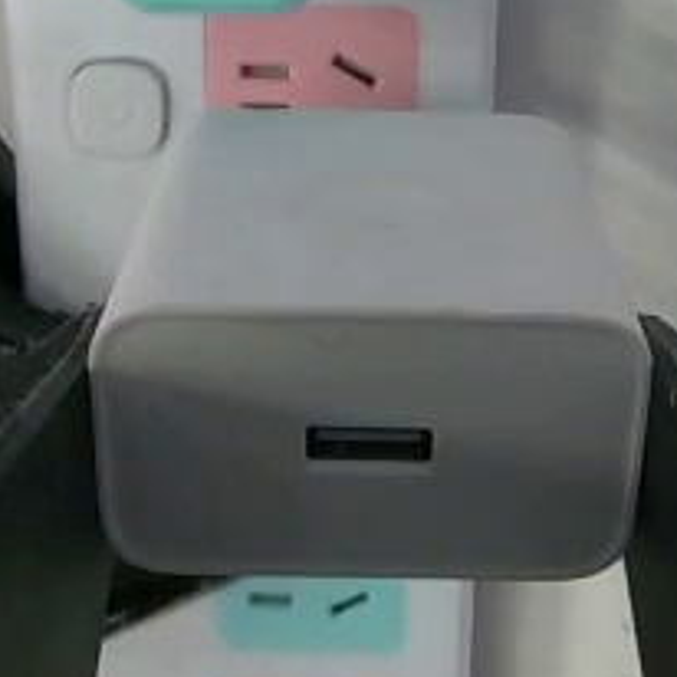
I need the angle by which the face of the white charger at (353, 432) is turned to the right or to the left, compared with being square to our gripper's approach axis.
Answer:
left by 1 deg
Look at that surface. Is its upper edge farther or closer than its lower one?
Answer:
closer
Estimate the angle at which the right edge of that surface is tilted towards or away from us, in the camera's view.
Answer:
towards by 2 deg
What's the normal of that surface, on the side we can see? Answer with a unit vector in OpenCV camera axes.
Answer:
[-0.05, 0.37, -0.93]
